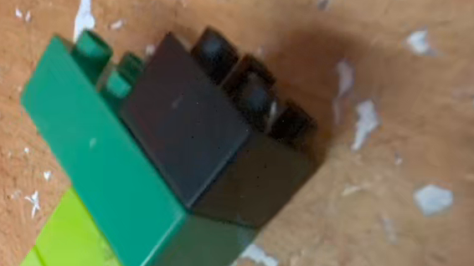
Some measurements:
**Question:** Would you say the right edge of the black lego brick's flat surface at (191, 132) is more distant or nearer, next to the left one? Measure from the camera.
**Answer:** Nearer.

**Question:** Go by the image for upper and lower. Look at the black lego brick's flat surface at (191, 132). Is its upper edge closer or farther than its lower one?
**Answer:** Farther.

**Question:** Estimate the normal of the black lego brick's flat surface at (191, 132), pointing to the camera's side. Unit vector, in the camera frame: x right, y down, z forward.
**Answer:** (-0.44, -0.30, -0.85)

